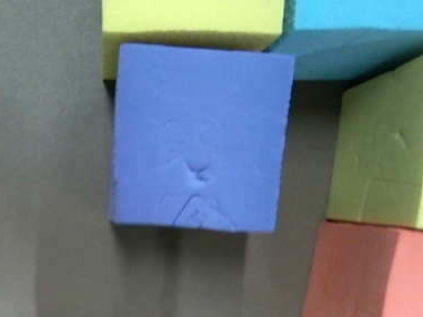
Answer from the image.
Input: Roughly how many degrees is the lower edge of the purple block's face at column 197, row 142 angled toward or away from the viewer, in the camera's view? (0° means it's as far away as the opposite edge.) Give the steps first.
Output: Normal (right, down, forward): (0.25, -0.08, -0.97)
Result: 7 degrees toward
